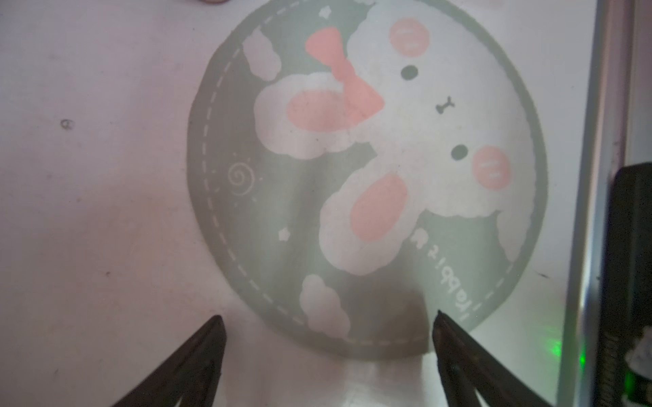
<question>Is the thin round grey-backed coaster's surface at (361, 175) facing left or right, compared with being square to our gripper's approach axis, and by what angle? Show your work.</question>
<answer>Normal (right, down, forward): (0.07, -0.10, -0.99)
Fingers: (0.00, -0.46, 0.89)
Result: 5° right</answer>
